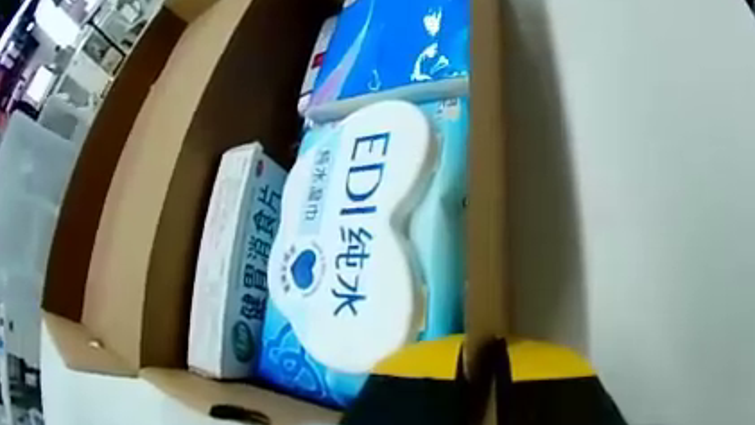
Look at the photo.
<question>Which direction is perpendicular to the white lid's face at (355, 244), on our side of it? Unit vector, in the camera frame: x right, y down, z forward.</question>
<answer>x=-0.49, y=-0.35, z=-0.80</answer>
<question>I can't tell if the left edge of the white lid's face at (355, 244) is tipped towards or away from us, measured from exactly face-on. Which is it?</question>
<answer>Away from us.</answer>
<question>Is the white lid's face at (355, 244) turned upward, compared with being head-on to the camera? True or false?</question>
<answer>True.</answer>
